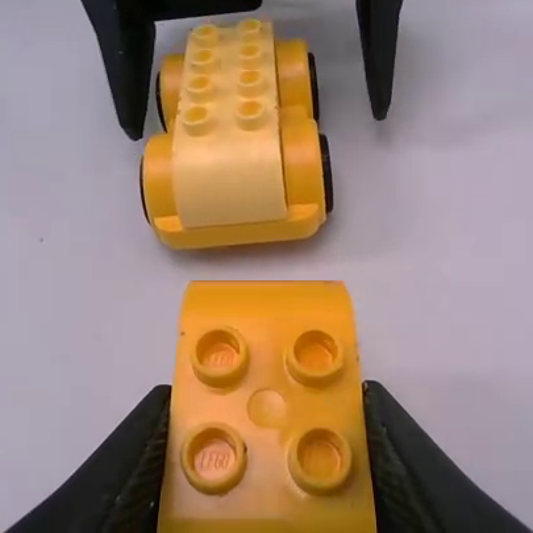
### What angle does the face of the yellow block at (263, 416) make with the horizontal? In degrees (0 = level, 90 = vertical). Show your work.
Normal (right, down, forward): x=-0.03, y=-0.50, z=-0.86
Up: x=-0.11, y=-0.57, z=-0.82
Result: 7°

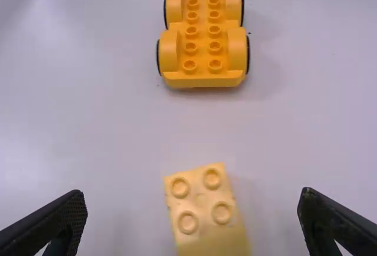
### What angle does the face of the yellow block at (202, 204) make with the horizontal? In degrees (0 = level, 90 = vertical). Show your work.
Normal (right, down, forward): x=0.02, y=-0.38, z=-0.92
Up: x=-0.10, y=-0.45, z=-0.89
Result: 8°

